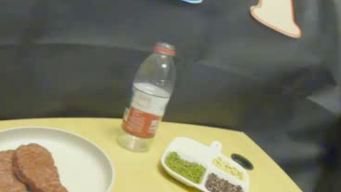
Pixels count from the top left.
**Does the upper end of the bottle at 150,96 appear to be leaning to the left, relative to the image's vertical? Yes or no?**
No

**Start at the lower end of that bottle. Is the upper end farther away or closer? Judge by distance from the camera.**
Closer

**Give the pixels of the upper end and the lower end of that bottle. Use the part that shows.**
167,43 and 131,150

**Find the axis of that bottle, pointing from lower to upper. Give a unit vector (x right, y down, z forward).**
x=0.33, y=-0.93, z=-0.14

